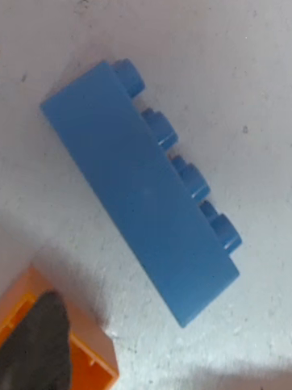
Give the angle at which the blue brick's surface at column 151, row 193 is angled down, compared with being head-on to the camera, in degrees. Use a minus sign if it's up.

12

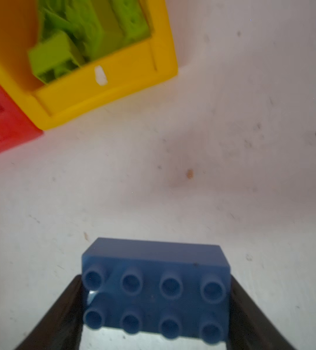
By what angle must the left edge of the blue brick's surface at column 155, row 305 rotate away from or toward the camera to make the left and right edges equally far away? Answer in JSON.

{"turn": "toward", "degrees": 4}

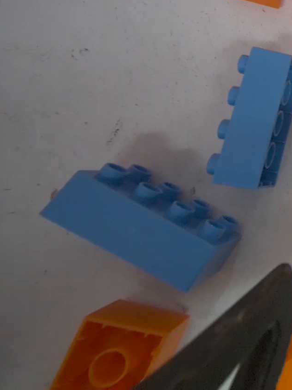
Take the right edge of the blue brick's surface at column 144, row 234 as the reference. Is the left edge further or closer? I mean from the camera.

Further

